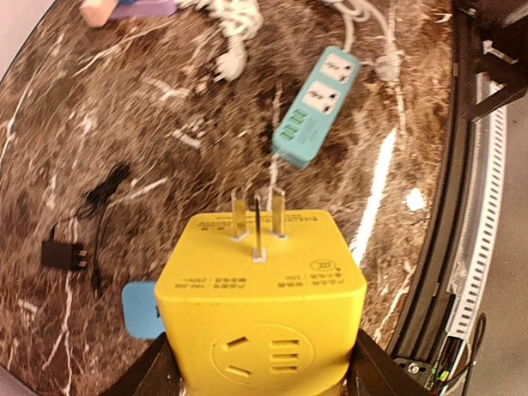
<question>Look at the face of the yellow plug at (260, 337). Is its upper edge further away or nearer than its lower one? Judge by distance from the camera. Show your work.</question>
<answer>Normal (right, down, forward): [0.02, 0.28, -0.96]
Result: nearer</answer>
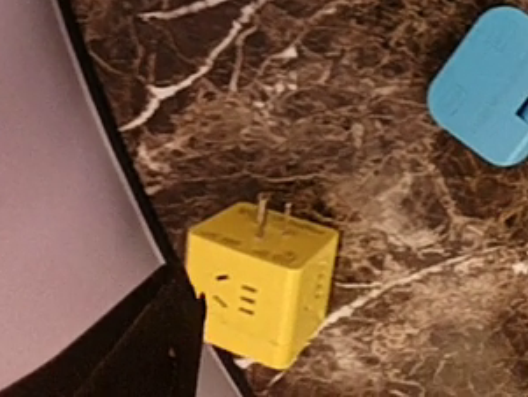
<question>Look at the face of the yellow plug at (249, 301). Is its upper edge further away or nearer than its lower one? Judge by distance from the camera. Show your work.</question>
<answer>Normal (right, down, forward): [-0.44, 0.26, -0.86]
Result: nearer</answer>
